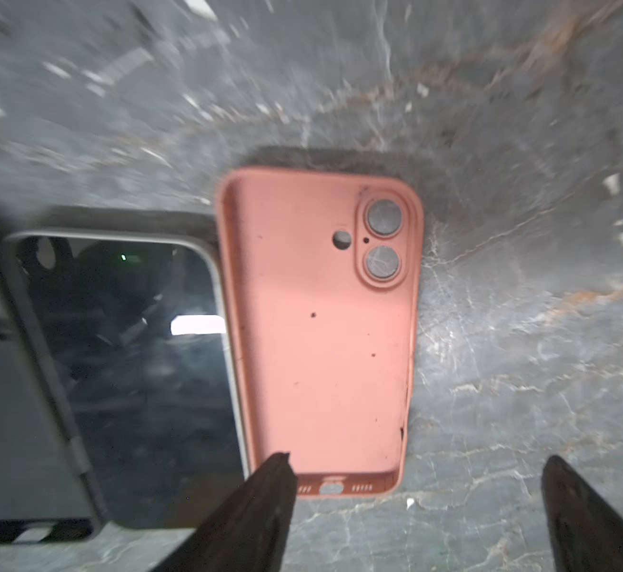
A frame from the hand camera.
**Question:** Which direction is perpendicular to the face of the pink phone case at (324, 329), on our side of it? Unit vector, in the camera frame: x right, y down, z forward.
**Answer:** x=-0.19, y=0.37, z=-0.91

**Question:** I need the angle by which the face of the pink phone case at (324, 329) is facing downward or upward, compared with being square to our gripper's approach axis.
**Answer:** 5 degrees up

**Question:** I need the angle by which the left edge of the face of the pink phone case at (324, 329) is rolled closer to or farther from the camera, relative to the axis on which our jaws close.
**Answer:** 7 degrees closer

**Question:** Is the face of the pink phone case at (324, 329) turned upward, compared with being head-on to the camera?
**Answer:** no

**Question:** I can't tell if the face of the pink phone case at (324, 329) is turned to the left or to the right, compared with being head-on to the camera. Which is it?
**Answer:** left

